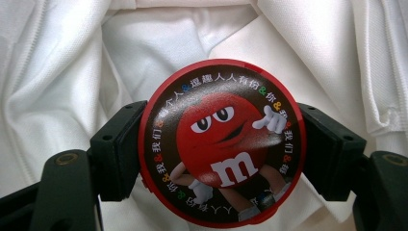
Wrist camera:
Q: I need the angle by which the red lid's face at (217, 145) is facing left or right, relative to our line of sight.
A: Right by 4 deg
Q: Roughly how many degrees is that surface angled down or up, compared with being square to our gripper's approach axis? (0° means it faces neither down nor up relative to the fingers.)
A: Up by 18 deg
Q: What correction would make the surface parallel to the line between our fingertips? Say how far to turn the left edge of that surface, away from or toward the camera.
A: Turn it away from the camera by 1 deg
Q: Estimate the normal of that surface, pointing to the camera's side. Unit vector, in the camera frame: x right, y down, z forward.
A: x=0.01, y=-0.01, z=-1.00
